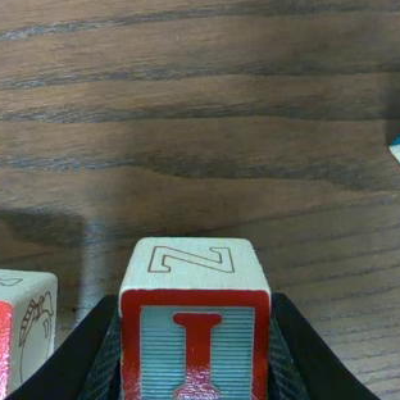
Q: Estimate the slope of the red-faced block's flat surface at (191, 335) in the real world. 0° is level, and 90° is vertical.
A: 6°
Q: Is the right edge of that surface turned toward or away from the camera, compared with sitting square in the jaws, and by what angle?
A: 0°
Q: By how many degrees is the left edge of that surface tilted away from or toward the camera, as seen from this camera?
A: 0°
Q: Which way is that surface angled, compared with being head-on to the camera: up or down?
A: Down
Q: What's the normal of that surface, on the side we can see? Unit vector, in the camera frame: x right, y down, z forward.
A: x=0.02, y=0.13, z=-0.99
